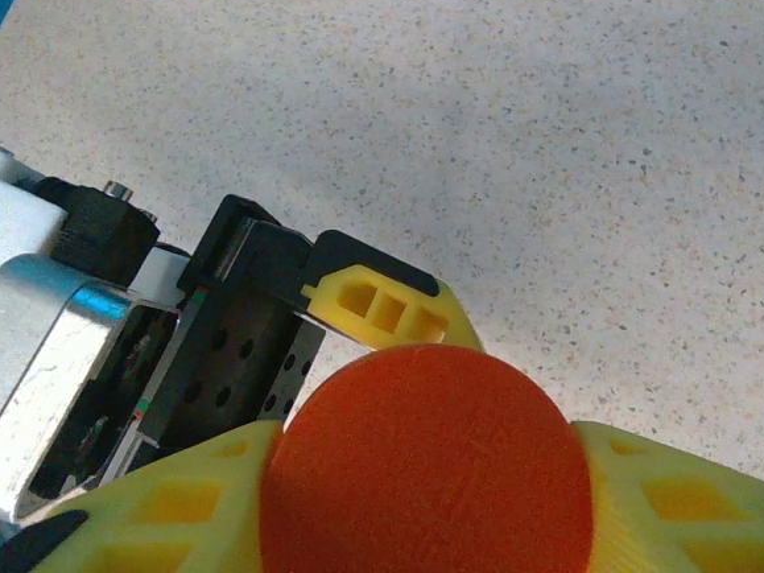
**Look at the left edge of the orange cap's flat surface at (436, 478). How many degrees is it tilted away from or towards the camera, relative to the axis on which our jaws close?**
Towards the camera by 5°.

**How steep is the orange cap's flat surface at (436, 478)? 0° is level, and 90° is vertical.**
27°.

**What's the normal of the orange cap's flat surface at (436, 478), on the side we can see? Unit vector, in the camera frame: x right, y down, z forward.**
[-0.01, -0.34, -0.94]

